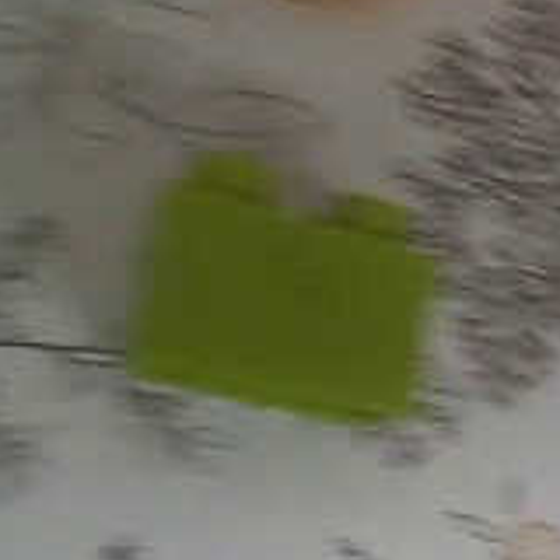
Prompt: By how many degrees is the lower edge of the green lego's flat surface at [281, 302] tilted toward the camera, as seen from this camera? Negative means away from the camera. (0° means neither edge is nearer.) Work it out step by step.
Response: Normal (right, down, forward): (0.12, -0.12, -0.99)
Result: 6

